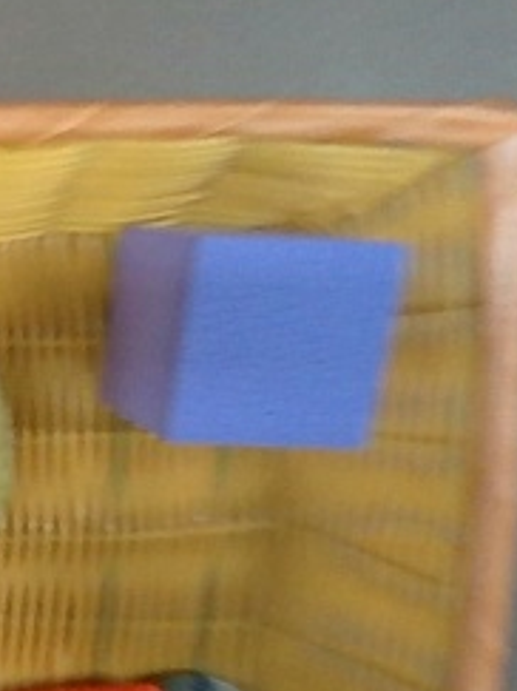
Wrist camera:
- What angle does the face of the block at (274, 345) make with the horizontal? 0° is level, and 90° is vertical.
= 1°.
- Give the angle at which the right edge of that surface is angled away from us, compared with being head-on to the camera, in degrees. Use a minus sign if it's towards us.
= 27
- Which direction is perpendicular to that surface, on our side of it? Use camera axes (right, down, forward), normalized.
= x=0.43, y=0.12, z=-0.89
